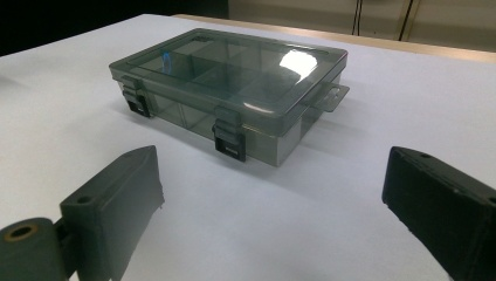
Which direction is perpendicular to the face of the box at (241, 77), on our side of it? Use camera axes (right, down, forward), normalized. x=-0.05, y=-0.80, z=-0.60
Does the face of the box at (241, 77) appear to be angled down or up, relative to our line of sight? up
